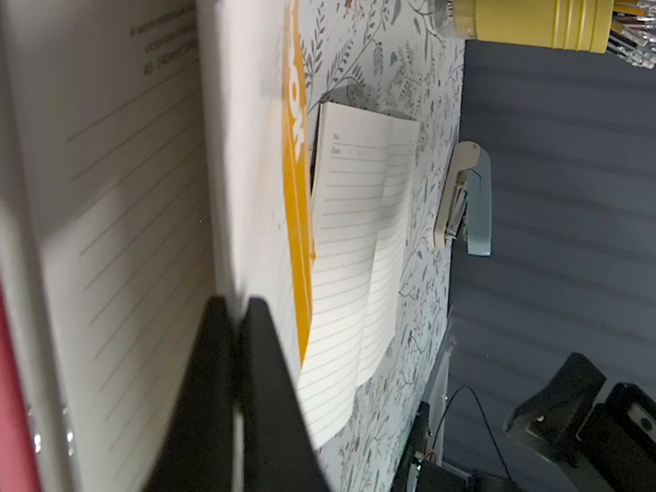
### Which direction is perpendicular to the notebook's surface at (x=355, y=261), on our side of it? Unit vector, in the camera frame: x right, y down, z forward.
(0.92, 0.25, -0.32)

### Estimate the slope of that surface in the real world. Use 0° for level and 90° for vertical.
1°

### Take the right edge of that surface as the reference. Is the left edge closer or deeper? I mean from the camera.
closer

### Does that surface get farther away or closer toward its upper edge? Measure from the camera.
closer

